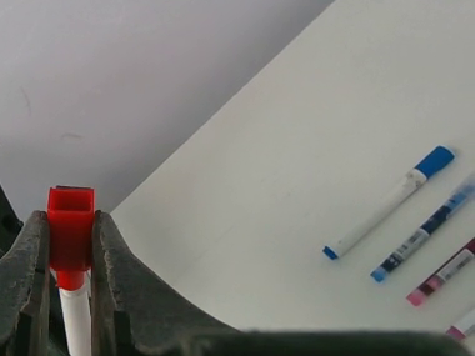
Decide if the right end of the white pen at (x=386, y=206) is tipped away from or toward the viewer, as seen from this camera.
Away from the viewer
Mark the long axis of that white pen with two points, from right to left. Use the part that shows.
(x=447, y=148) and (x=330, y=258)
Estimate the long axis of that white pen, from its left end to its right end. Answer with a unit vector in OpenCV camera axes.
[0.69, -0.71, 0.11]
